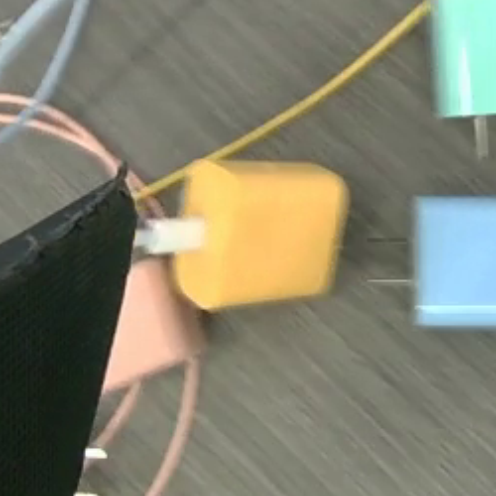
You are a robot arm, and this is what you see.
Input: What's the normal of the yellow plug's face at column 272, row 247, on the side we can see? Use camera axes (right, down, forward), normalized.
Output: [0.48, 0.28, -0.83]
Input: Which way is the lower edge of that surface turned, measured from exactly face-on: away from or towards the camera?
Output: Away.
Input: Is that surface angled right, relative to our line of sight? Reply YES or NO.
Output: YES
